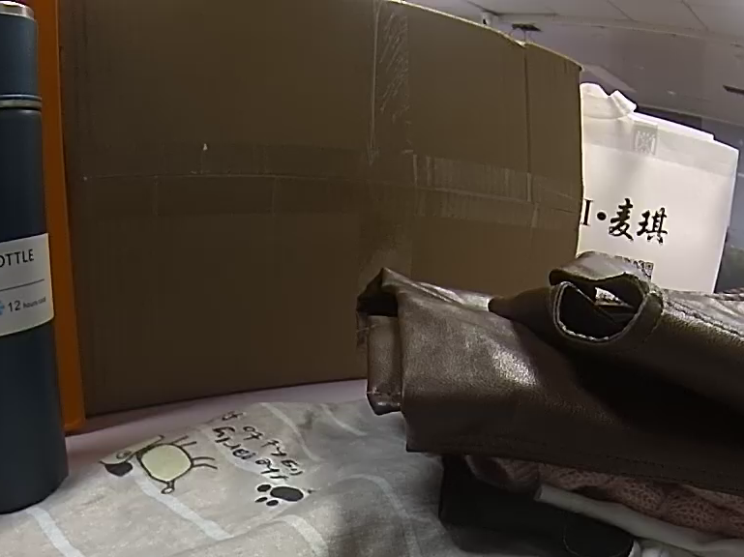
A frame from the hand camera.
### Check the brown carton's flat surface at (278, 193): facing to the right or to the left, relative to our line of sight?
right

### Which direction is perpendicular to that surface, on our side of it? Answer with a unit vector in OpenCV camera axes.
[0.60, 0.11, -0.79]

